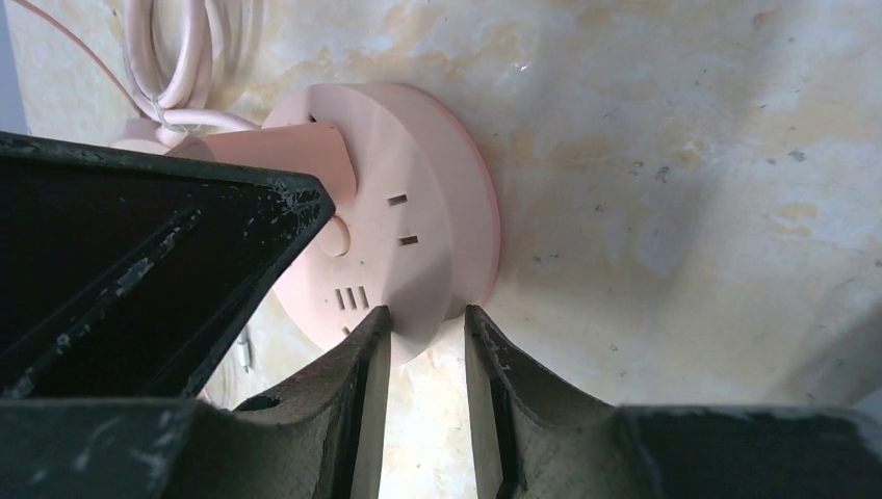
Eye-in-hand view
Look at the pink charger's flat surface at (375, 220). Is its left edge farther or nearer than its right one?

farther

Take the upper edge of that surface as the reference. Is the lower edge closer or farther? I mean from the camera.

farther

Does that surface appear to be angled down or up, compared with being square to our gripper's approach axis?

up

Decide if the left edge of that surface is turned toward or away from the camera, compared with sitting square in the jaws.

away from the camera

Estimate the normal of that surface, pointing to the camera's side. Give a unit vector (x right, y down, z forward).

(-0.56, 0.28, -0.78)

